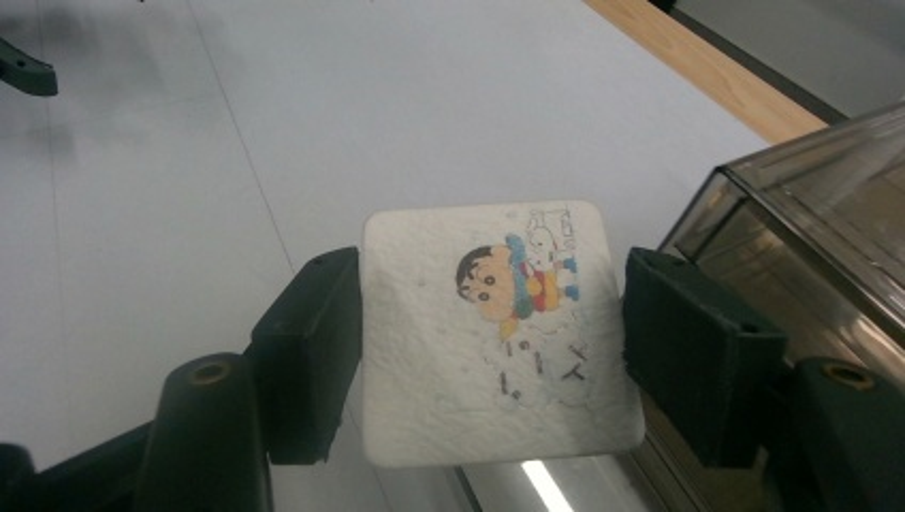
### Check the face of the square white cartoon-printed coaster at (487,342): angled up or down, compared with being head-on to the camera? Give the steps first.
Normal (right, down, forward): x=-0.04, y=-0.37, z=-0.93
Result: up

